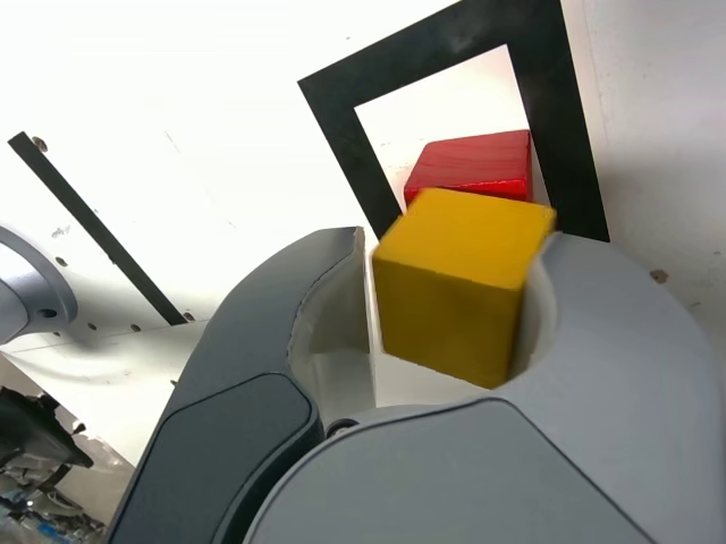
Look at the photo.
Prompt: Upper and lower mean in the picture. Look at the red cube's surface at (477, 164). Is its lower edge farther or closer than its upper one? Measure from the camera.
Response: Closer

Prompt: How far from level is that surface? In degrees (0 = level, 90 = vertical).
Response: 89°

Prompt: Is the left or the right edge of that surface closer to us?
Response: Right

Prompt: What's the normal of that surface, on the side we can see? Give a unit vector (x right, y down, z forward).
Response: (-0.23, -0.78, -0.58)

